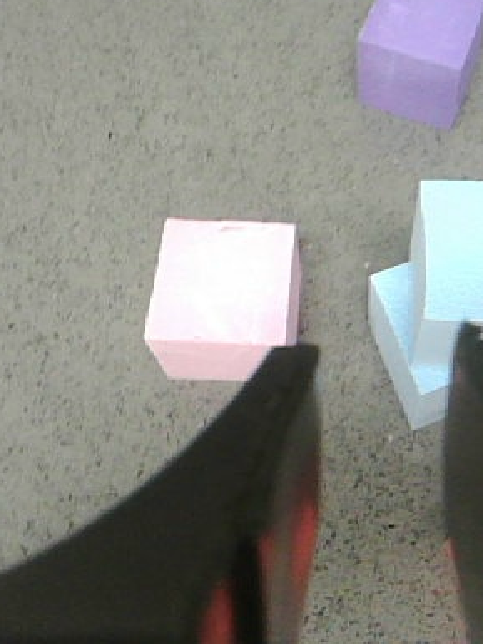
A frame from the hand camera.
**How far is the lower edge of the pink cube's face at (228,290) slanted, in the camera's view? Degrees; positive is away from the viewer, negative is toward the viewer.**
-23

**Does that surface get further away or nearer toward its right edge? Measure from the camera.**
nearer

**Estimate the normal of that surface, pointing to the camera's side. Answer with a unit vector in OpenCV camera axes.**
(-0.14, -0.35, -0.93)

